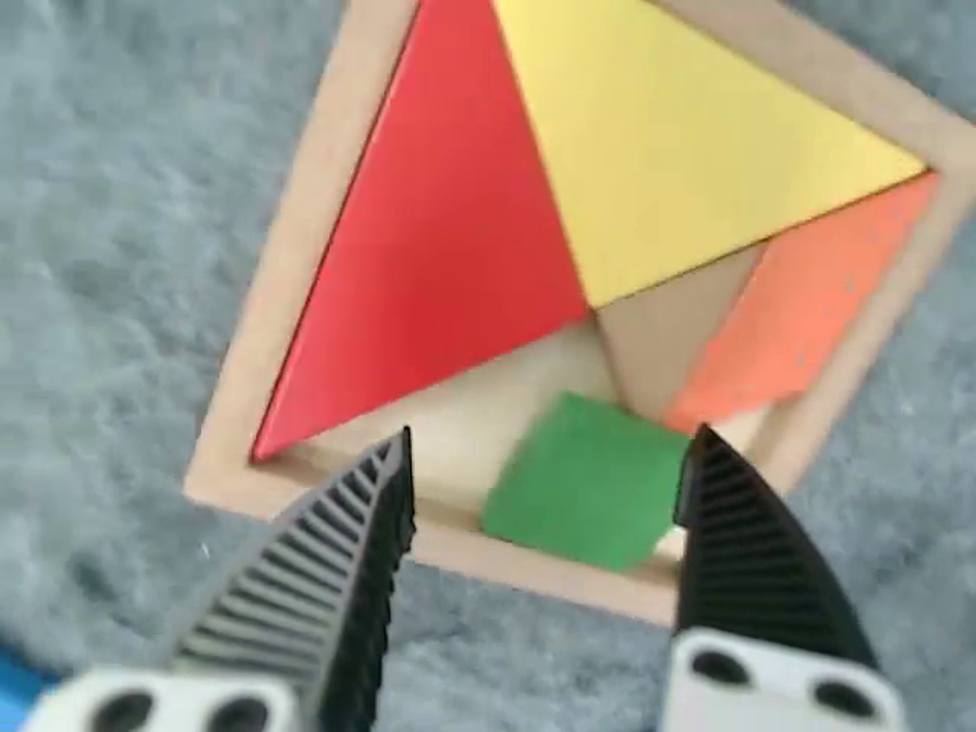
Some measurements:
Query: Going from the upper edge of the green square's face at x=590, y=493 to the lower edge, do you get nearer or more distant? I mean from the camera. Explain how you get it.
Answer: Normal (right, down, forward): [0.12, 0.35, -0.93]
Result: more distant
